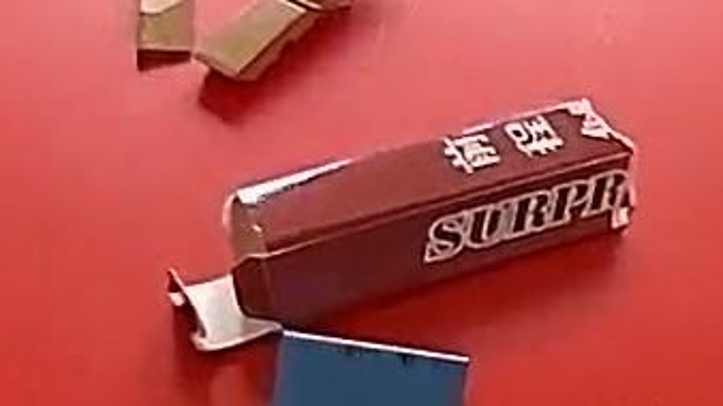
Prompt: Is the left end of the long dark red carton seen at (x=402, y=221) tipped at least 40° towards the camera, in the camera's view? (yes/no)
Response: No.

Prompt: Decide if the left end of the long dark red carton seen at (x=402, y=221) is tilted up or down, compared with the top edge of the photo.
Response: Down.

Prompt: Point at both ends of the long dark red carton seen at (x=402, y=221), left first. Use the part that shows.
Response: (x=173, y=298) and (x=633, y=149)

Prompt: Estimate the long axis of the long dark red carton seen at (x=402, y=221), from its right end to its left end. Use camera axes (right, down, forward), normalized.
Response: x=-0.90, y=0.28, z=-0.33

